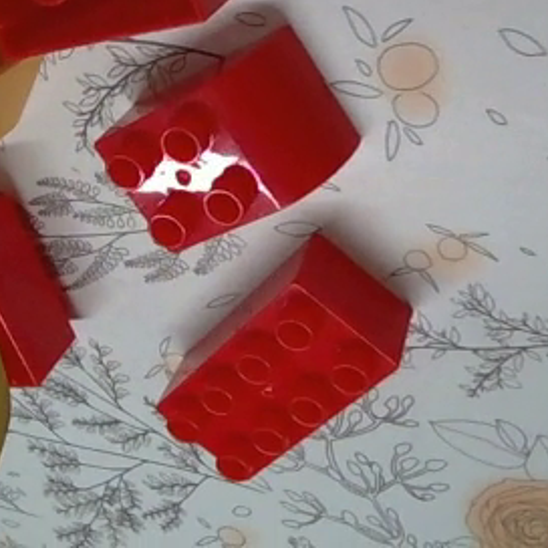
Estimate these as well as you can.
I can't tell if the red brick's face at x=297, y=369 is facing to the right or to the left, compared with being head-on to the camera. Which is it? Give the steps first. Normal (right, down, forward): [-0.32, 0.55, -0.77]
Result: Left.
